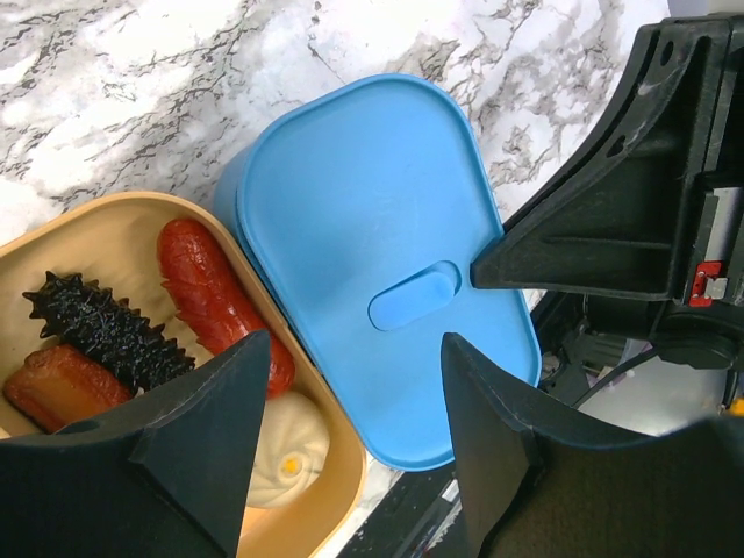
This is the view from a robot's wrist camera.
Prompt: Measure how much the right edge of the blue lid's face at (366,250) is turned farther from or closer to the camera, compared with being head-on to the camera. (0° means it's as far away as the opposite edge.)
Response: farther by 17°

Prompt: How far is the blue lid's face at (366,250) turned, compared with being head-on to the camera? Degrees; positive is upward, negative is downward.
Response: -14

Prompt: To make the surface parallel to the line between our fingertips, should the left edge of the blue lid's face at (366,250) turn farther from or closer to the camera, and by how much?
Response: turn it farther from the camera by 17°

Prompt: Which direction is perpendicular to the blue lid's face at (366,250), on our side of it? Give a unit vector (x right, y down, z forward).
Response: [0.29, 0.29, -0.91]

